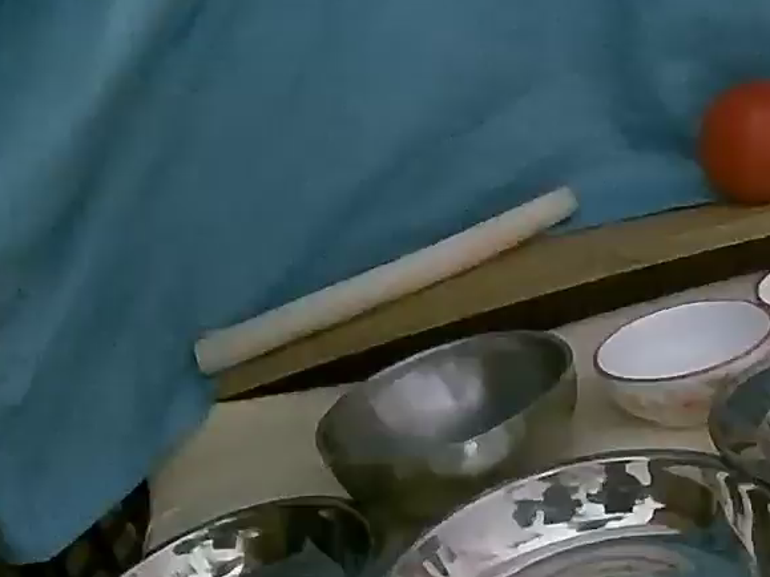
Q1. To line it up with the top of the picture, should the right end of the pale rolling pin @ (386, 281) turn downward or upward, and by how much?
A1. turn it down by 23 deg

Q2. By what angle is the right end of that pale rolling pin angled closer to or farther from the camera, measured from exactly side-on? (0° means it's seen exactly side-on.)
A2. farther by 5 deg

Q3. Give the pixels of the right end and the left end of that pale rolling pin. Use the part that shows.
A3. (578, 207) and (199, 367)

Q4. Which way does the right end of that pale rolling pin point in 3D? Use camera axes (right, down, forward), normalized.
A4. (0.93, -0.37, 0.07)

